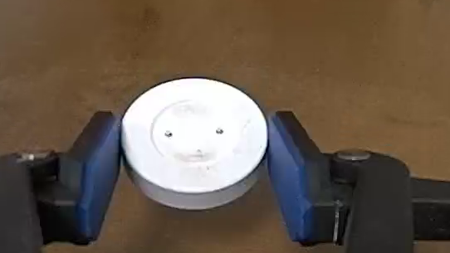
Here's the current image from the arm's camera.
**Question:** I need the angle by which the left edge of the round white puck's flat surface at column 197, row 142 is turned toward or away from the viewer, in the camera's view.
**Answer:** away from the viewer by 3 degrees

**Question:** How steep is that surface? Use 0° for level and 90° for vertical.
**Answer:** 5 degrees

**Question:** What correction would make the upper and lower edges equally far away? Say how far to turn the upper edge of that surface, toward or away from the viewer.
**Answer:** turn it toward the viewer by 44 degrees

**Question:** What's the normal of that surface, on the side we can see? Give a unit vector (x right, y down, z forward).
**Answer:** [-0.01, -0.72, -0.70]

